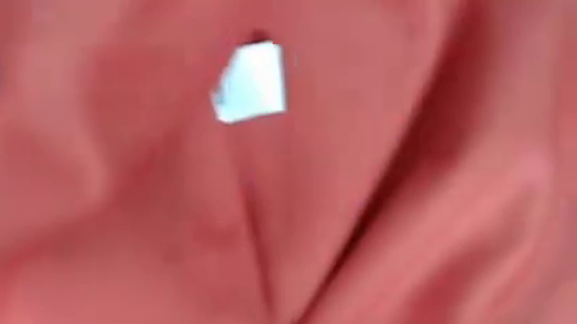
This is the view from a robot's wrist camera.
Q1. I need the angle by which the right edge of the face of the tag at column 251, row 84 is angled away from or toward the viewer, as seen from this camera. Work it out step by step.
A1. Normal (right, down, forward): x=0.20, y=0.21, z=-0.96
Result: Away from the viewer by 8°

